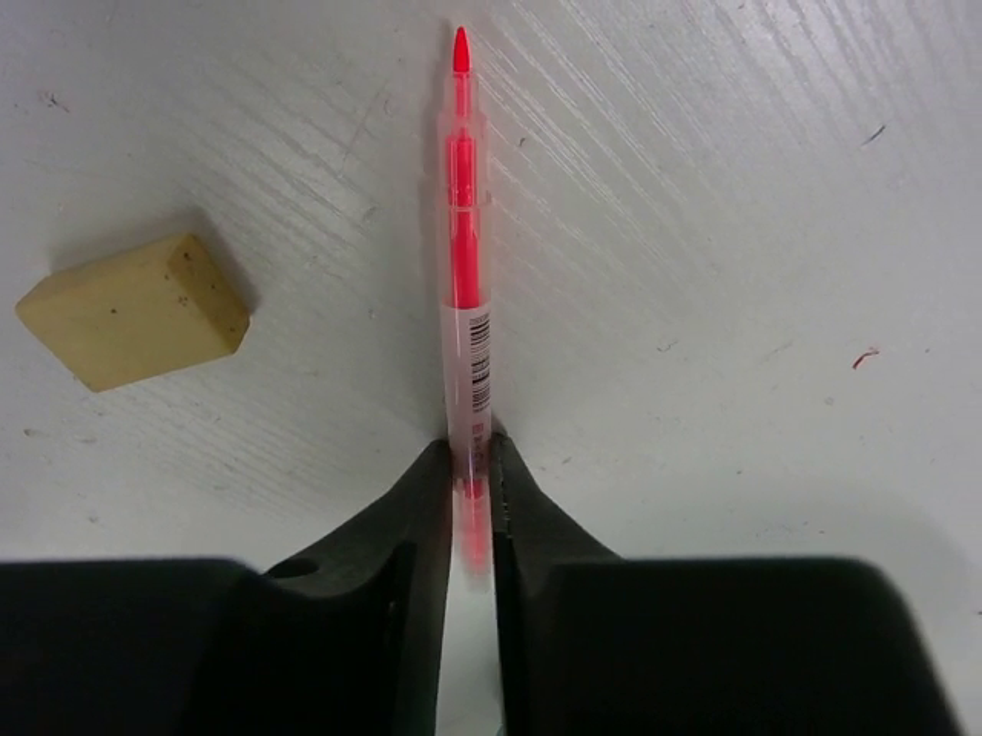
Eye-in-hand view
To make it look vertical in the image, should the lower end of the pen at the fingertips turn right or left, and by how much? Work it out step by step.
Ends: lower 470,571; upper 458,28
Result: Turn it 1° left.

